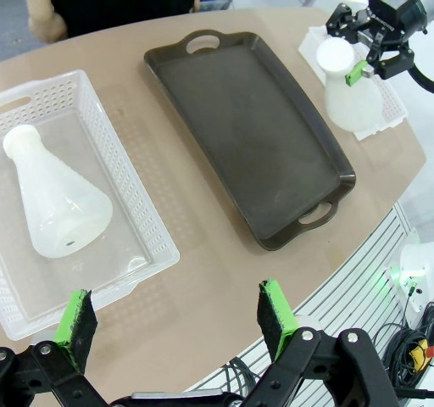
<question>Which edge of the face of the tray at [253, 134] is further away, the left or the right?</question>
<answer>Right</answer>
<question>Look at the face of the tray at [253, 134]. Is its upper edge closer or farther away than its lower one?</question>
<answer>Farther away</answer>
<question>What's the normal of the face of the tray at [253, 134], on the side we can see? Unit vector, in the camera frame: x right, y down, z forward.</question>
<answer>x=0.39, y=-0.28, z=-0.88</answer>
